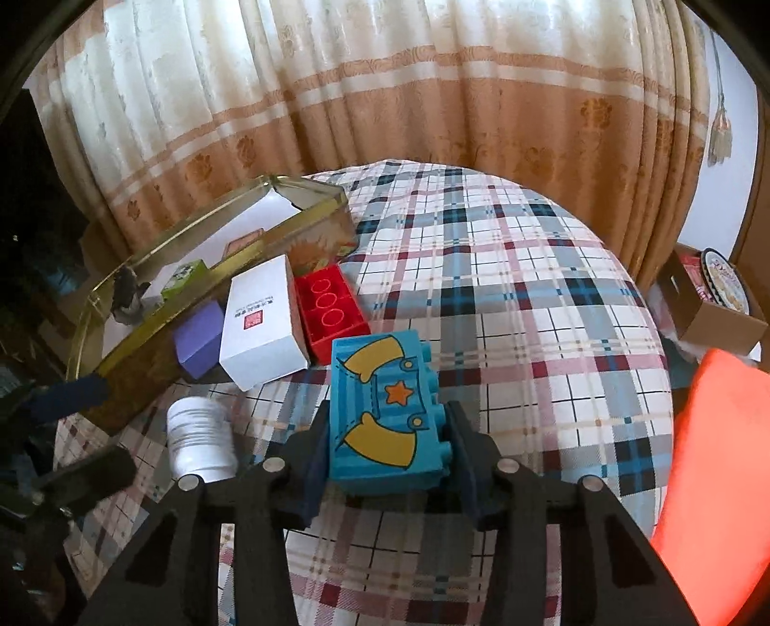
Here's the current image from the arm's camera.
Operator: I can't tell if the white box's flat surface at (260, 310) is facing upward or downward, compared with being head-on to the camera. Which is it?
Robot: up
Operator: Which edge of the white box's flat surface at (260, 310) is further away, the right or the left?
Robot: left
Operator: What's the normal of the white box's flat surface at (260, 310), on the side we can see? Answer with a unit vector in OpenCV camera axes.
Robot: x=-0.17, y=-0.70, z=-0.70
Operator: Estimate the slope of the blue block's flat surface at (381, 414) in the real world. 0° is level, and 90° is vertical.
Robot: 8 degrees
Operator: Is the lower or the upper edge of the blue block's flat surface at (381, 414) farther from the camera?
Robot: upper
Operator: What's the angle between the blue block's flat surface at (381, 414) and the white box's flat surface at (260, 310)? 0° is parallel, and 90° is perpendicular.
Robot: 5 degrees
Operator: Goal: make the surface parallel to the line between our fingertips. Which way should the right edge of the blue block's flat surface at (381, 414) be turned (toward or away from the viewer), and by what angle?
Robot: turn it away from the viewer by 5 degrees
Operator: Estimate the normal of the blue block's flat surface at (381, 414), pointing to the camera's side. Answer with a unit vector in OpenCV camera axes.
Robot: x=-0.09, y=-0.73, z=-0.68
